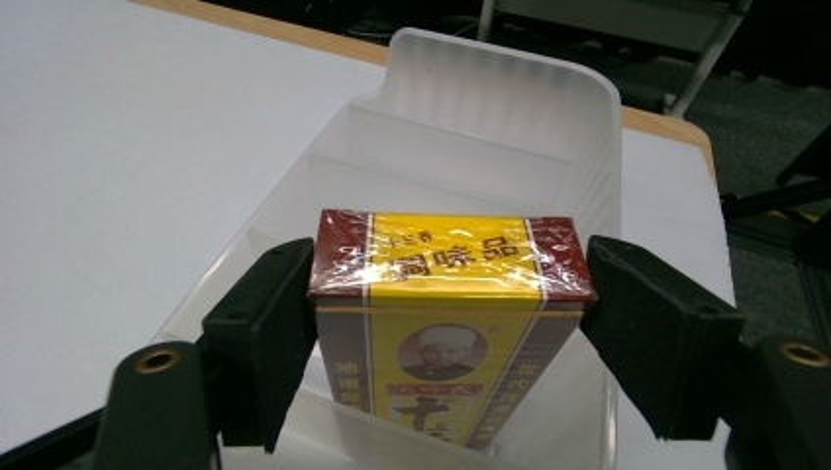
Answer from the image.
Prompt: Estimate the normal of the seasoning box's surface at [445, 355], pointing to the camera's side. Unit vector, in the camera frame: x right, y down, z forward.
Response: [0.00, 0.72, -0.69]

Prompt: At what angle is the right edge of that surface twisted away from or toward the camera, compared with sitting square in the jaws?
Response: 0 deg

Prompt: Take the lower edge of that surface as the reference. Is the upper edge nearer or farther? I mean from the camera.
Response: nearer

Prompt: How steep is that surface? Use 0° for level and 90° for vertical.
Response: 87 deg

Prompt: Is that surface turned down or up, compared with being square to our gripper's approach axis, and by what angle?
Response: 28 deg down

